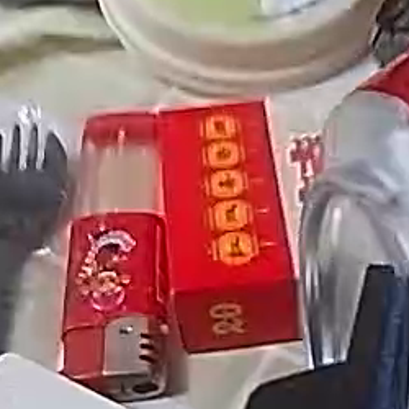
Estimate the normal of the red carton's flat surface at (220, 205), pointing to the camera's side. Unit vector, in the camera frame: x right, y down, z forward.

x=-0.13, y=-0.66, z=-0.74

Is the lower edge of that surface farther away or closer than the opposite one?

Closer

